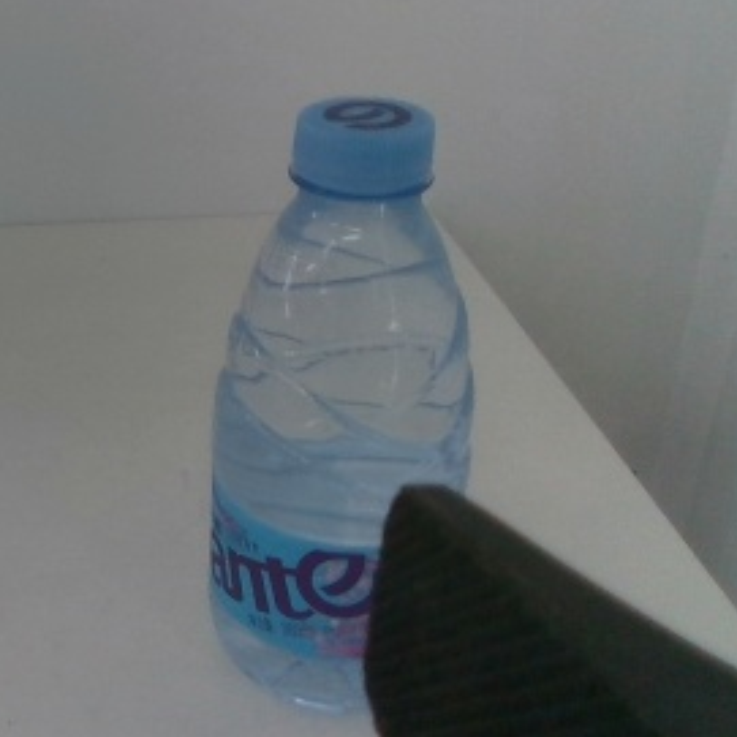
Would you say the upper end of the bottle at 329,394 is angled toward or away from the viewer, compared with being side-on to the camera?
Toward.
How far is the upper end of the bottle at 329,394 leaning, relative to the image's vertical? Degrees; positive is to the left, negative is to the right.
-12
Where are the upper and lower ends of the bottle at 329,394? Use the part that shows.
392,100 and 267,696
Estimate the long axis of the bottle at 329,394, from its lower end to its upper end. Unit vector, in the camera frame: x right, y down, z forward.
(0.20, -0.91, -0.37)
